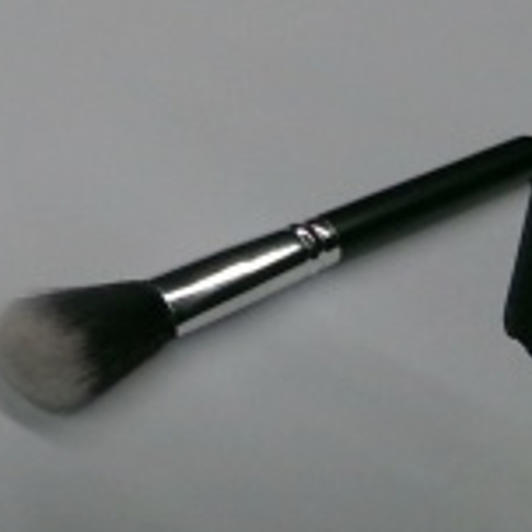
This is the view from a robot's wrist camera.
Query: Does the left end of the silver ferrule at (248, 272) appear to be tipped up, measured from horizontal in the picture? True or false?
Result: false
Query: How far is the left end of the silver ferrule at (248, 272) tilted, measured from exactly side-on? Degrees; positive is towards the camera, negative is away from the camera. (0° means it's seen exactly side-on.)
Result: 31
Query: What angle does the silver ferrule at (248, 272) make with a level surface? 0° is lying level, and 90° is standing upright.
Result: 1 deg
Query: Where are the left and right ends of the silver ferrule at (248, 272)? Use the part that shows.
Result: (163, 308) and (336, 234)
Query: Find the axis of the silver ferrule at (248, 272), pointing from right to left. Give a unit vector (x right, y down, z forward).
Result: [-0.77, 0.35, -0.53]
